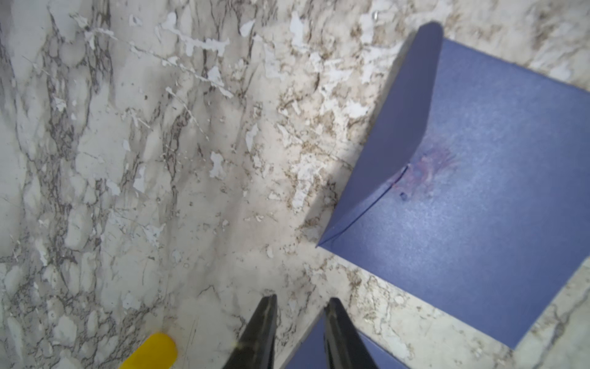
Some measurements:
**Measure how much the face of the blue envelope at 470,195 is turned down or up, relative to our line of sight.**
12° down

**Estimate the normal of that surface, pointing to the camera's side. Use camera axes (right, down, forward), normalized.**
[-0.23, 0.14, -0.96]

